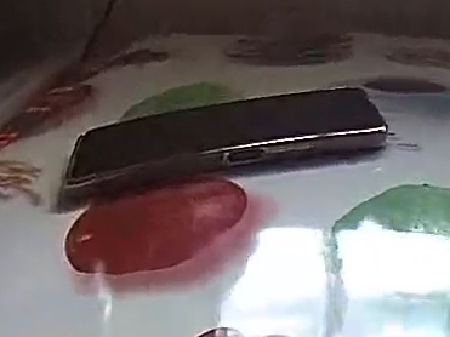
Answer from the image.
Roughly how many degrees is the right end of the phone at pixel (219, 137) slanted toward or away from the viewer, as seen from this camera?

1 degree away from the viewer.

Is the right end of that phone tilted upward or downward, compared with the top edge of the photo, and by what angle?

10 degrees upward.

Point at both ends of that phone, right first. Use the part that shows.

(386, 116) and (56, 175)

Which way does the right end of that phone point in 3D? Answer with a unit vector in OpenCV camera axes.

x=0.99, y=-0.13, z=0.02

